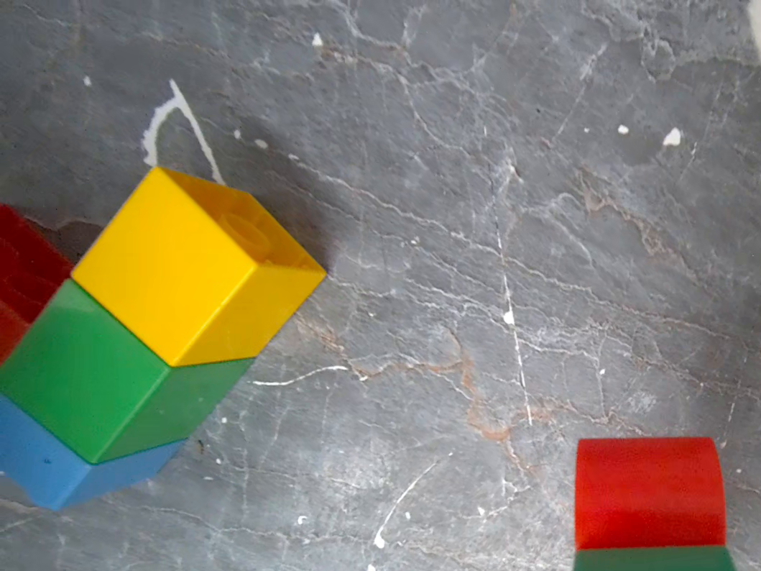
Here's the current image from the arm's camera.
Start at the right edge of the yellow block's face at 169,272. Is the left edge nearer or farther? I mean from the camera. farther
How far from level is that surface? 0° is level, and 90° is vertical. 1 deg
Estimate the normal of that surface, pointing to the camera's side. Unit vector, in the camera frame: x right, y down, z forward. x=-0.47, y=0.00, z=-0.89
